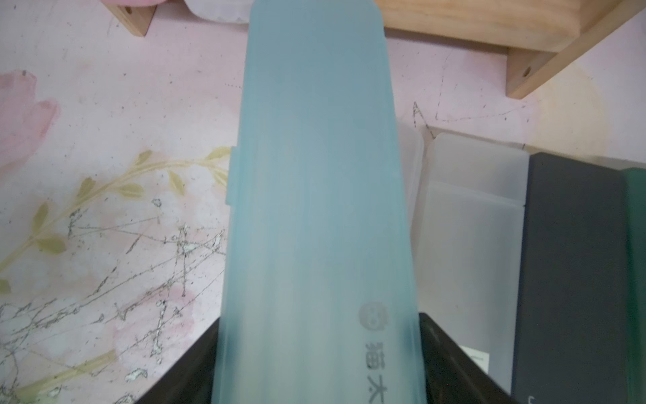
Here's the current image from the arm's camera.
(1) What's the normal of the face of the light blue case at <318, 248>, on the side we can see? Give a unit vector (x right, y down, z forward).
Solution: [0.03, -0.29, -0.96]
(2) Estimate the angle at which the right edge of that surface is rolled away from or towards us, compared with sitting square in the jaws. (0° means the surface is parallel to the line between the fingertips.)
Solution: away from us by 1°
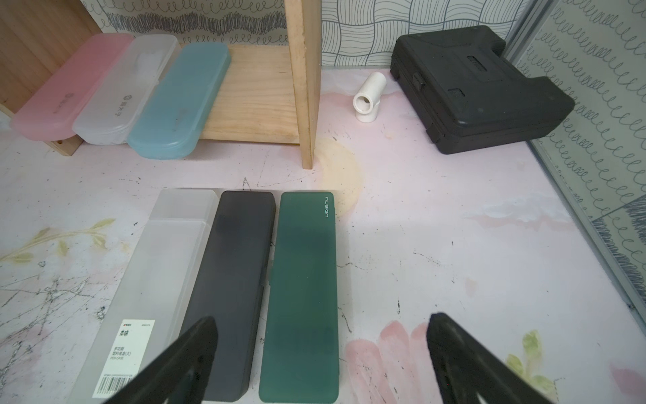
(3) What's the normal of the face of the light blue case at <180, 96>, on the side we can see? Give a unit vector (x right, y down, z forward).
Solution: [-0.01, -0.51, -0.86]
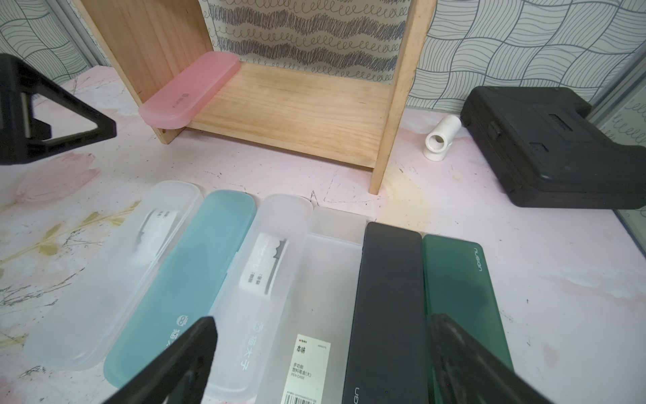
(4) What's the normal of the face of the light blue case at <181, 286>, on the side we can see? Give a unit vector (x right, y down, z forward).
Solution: [0.00, -0.62, -0.78]
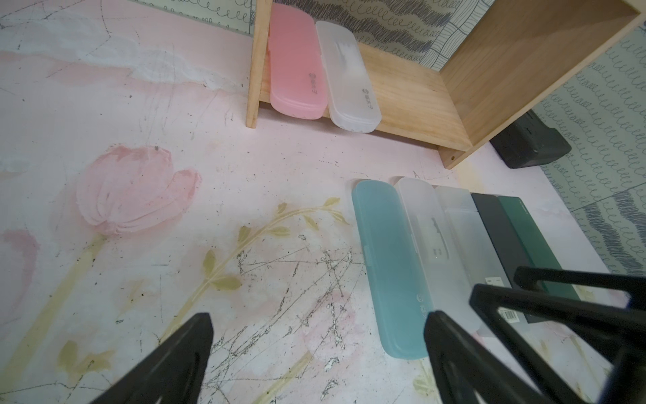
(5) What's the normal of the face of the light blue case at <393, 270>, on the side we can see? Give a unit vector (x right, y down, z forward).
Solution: [0.33, -0.47, -0.82]
